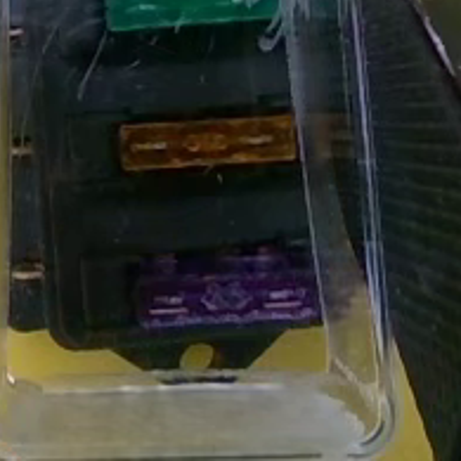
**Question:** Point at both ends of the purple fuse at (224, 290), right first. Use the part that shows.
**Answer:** (315, 287) and (136, 293)

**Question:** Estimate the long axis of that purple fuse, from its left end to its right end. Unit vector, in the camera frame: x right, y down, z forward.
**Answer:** [1.00, -0.06, 0.06]

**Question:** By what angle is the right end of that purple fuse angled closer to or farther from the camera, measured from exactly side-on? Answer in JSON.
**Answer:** {"direction": "farther", "degrees": 3}

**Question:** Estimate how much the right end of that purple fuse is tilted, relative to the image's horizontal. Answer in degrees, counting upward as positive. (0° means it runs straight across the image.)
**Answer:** 2

